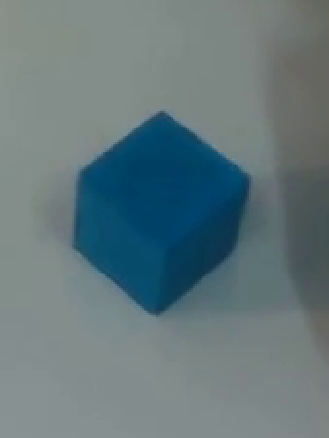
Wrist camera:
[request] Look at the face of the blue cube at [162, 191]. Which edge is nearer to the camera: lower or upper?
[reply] lower
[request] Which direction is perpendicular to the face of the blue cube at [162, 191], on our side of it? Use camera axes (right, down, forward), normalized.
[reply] x=0.10, y=-0.58, z=-0.81
